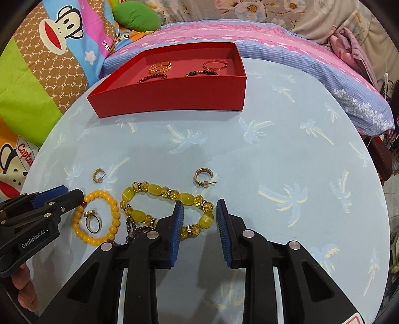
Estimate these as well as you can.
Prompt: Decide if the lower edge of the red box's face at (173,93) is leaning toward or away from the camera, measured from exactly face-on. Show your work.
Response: Normal (right, down, forward): [-0.12, 0.84, -0.53]
Result: away

